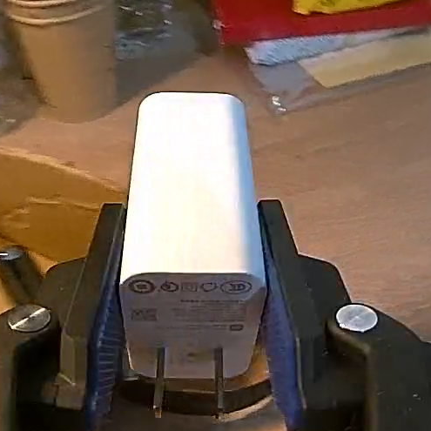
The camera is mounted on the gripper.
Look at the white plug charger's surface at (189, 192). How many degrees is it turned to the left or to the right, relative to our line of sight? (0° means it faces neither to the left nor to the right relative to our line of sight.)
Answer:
0°
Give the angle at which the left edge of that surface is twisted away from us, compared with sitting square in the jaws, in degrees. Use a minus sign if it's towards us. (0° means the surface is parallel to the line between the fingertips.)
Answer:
0
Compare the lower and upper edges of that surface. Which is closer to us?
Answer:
lower
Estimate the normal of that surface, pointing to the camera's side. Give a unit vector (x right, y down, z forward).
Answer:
[0.03, -0.66, -0.75]
